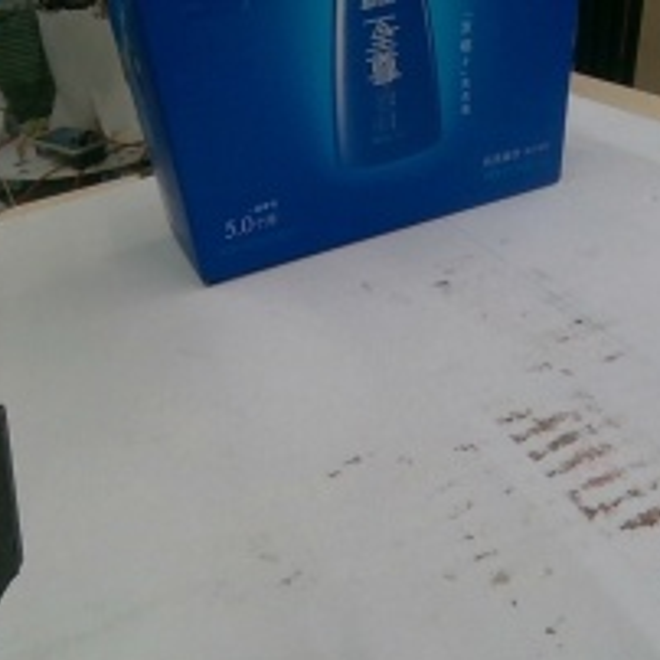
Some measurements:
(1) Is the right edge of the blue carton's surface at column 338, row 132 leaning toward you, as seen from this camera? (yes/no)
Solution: no
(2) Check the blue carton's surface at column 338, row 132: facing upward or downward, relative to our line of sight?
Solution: downward
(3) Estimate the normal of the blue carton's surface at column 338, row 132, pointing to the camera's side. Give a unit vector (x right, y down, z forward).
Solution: [0.37, 0.46, -0.81]
